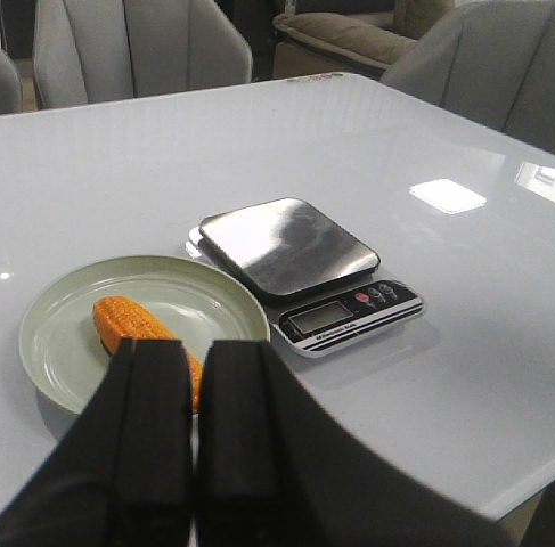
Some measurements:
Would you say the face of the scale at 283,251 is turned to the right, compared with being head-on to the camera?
Yes.

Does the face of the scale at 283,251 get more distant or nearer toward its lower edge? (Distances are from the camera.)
Nearer.

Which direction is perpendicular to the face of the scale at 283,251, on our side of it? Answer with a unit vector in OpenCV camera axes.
[0.15, -0.80, -0.59]

